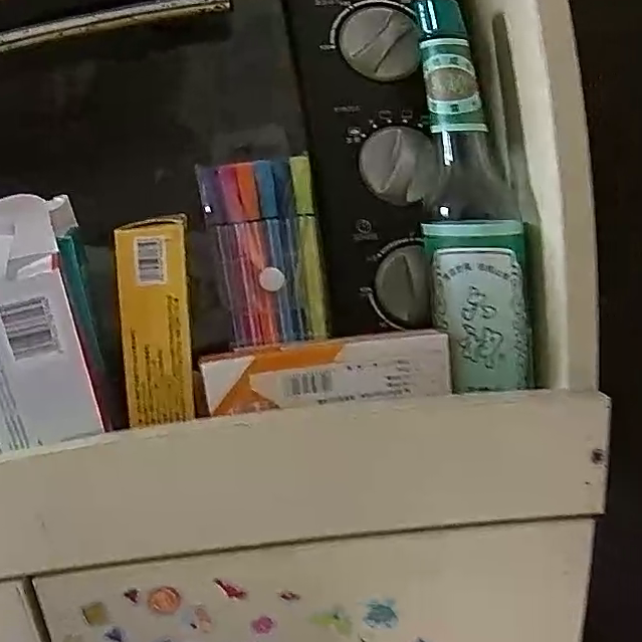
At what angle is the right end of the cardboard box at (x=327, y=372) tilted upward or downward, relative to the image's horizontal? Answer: 7 deg up
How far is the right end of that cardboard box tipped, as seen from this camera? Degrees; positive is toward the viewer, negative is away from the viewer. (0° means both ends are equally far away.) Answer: -10
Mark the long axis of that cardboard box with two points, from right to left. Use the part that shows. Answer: (x=451, y=360) and (x=203, y=389)
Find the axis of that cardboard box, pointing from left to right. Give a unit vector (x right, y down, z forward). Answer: (0.98, -0.12, 0.17)
